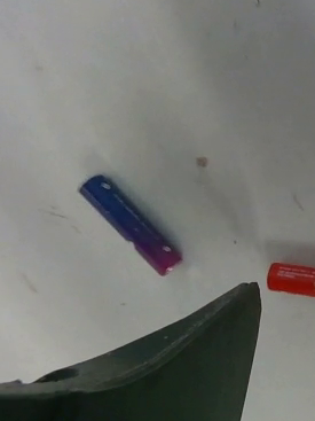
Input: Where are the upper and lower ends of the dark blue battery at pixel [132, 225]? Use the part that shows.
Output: [88, 179] and [173, 268]
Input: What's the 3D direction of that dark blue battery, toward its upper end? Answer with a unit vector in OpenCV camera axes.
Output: (-0.63, -0.73, 0.25)
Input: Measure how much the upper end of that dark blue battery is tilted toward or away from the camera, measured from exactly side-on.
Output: 15° away
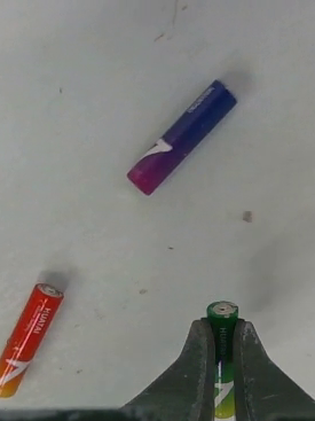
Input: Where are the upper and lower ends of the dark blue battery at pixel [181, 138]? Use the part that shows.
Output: [228, 90] and [137, 186]
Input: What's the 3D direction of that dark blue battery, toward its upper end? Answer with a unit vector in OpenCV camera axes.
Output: (0.69, -0.72, -0.07)
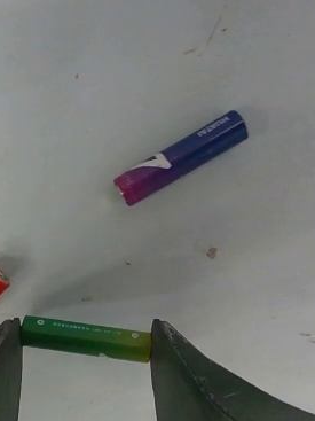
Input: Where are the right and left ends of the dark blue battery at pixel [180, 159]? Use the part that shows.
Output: [244, 122] and [120, 193]
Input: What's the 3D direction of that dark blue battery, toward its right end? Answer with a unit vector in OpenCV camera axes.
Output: (0.86, -0.49, 0.16)
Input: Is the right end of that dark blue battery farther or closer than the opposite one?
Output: Farther
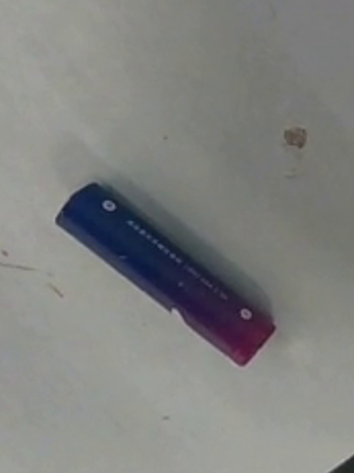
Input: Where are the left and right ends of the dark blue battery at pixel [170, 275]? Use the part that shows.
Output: [72, 197] and [261, 346]
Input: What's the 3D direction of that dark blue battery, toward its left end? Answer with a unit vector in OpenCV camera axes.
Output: (-0.75, -0.65, 0.14)
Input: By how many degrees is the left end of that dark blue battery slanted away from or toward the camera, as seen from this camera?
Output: 7° away
